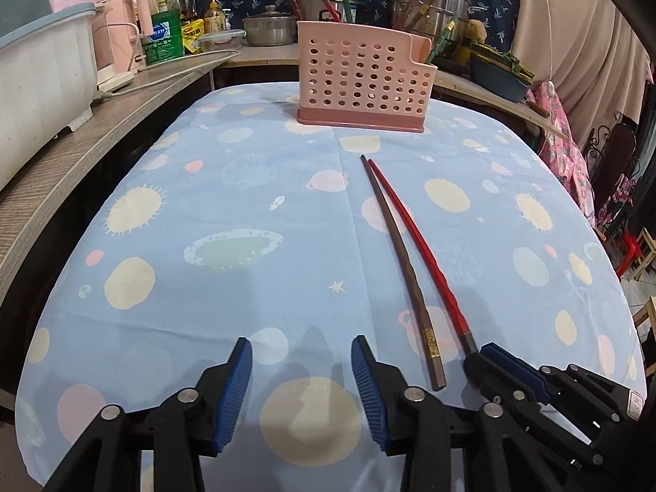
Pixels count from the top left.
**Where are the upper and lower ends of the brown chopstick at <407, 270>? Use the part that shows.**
<361, 155> and <440, 389>

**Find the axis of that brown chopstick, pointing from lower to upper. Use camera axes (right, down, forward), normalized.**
[-0.13, -0.76, 0.64]

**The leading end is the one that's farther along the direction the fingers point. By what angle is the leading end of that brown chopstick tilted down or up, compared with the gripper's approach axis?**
up by 39 degrees

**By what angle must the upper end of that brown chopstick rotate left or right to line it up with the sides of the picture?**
turn it right by 19 degrees

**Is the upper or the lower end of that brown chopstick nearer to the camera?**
lower

